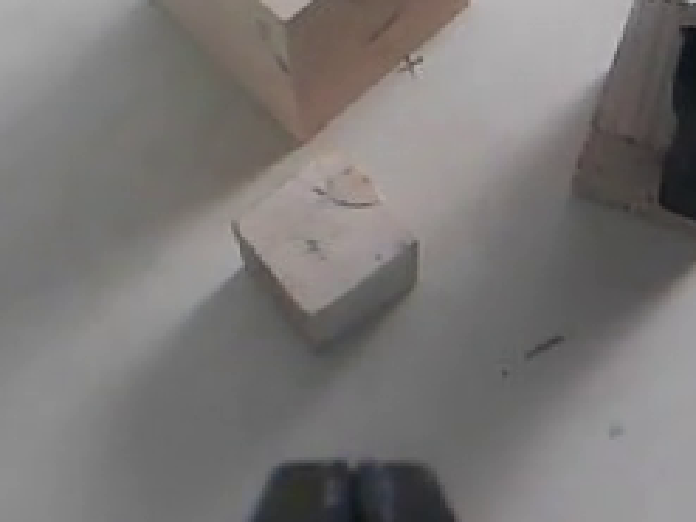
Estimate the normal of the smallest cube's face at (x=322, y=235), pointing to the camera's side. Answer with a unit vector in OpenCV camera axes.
(-0.04, -0.33, -0.94)
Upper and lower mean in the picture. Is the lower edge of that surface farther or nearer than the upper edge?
nearer
